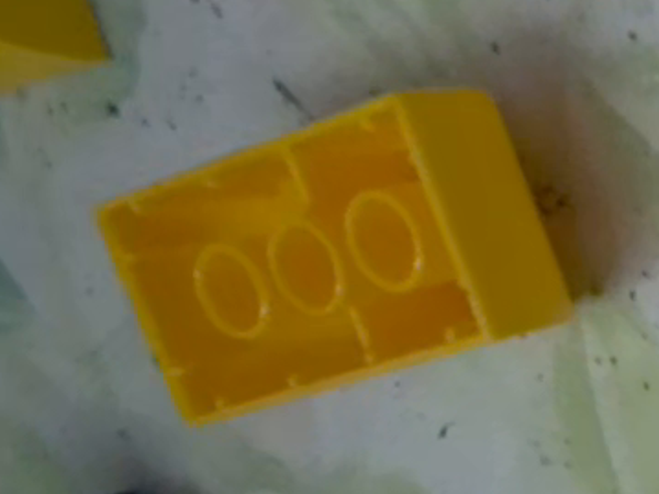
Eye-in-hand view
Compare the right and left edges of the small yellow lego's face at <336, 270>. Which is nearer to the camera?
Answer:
Right.
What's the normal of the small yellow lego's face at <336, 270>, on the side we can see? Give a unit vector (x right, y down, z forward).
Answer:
(-0.85, 0.19, -0.48)
